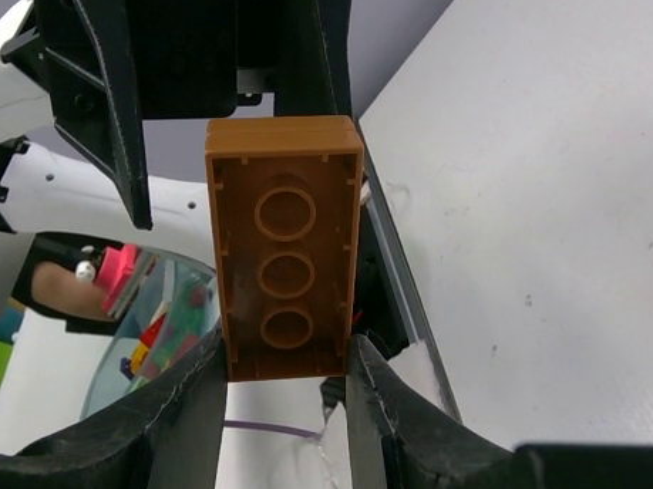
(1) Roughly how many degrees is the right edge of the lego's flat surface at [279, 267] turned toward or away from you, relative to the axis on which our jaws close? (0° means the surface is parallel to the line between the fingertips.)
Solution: 6 degrees away from me
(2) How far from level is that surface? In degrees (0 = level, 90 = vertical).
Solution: 83 degrees
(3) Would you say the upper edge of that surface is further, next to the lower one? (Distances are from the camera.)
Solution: No
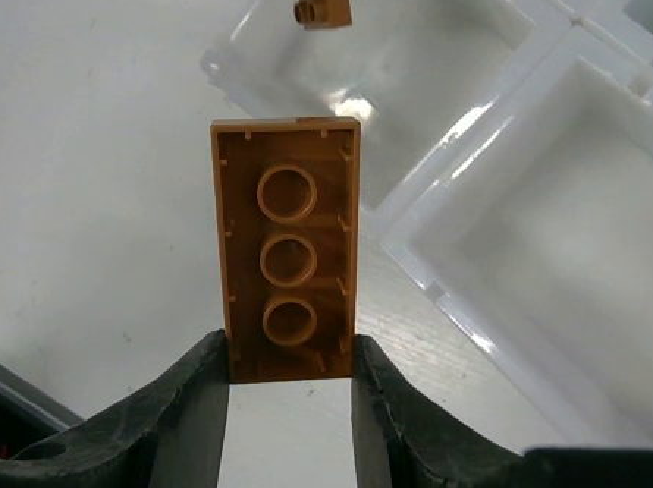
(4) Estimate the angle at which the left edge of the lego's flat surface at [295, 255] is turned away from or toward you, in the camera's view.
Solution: 5 degrees toward me
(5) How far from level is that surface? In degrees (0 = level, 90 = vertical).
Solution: 41 degrees
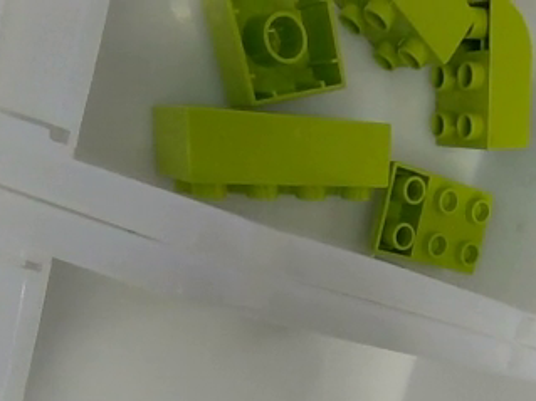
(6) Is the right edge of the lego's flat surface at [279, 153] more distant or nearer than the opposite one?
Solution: More distant
